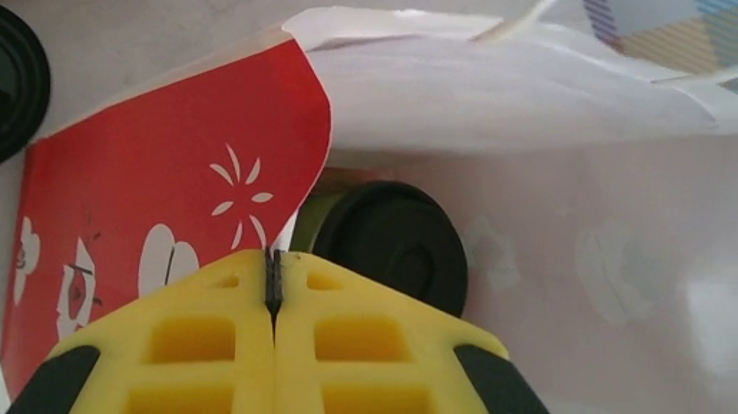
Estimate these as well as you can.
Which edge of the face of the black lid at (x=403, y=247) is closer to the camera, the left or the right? left
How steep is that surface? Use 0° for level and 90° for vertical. 9°
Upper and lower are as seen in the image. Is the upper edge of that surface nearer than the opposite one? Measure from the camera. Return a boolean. true
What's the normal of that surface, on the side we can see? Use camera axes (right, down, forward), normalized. (0.55, 0.09, -0.83)
